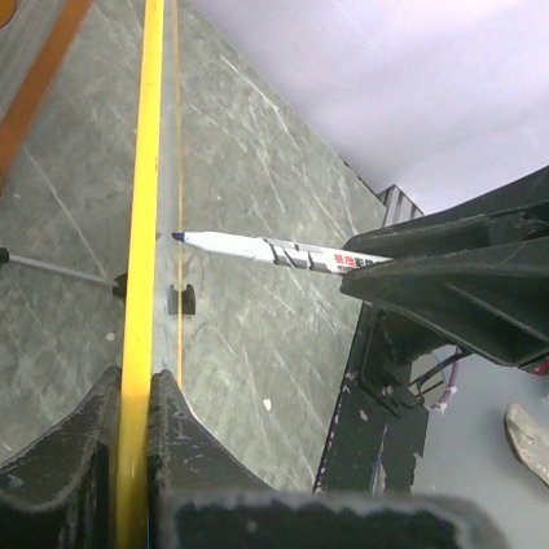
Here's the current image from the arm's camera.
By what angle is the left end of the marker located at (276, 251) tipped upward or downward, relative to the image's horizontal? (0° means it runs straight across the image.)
Upward by 9°
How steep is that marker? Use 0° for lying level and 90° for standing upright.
30°
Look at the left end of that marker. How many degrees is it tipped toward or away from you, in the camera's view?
Toward me by 9°
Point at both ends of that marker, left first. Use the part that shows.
(172, 235) and (387, 269)
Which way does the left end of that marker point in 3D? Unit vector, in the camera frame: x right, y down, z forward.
x=-0.97, y=-0.16, z=-0.16
